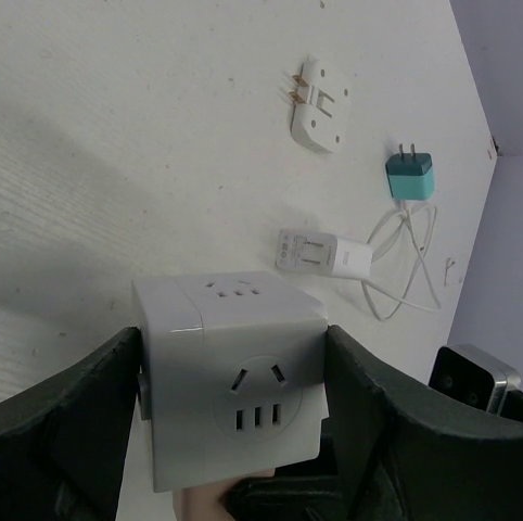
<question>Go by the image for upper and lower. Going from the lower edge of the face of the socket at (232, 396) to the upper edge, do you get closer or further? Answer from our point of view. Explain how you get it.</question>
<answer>Normal (right, down, forward): x=0.34, y=0.20, z=-0.92
Result: closer</answer>
